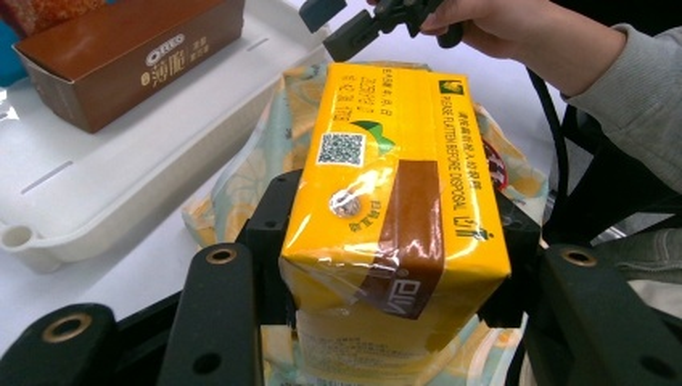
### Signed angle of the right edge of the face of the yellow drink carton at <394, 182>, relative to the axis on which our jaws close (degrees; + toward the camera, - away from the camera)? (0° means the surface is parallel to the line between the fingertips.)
-2

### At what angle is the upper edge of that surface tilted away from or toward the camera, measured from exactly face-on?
39° away.

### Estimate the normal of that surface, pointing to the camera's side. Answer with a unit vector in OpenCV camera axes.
x=0.04, y=-0.60, z=-0.80

